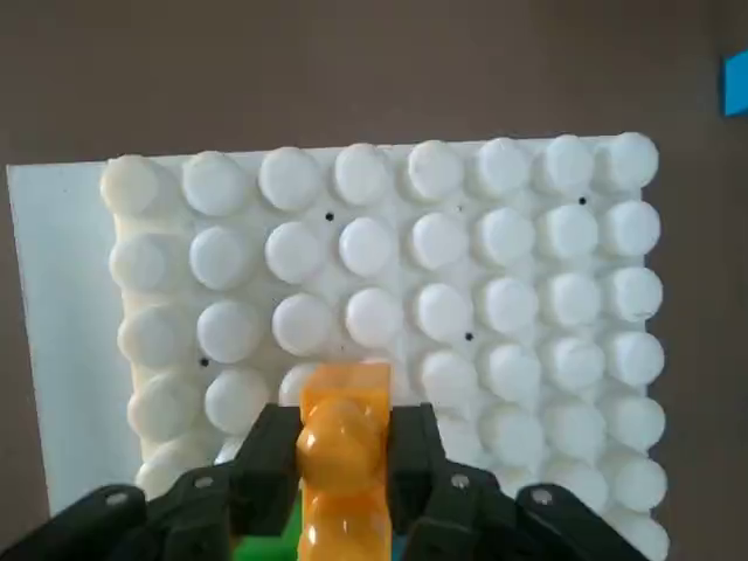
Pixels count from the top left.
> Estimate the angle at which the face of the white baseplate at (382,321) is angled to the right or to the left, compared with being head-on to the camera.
8 deg right
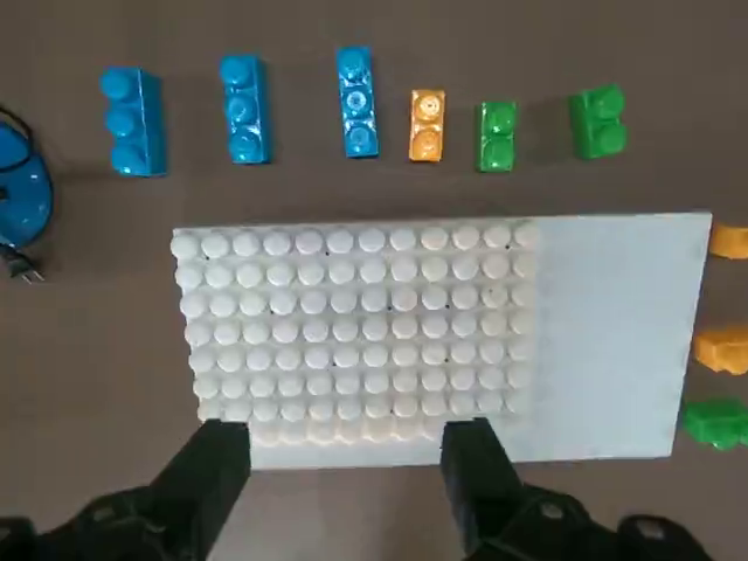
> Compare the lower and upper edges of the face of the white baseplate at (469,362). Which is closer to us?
Upper
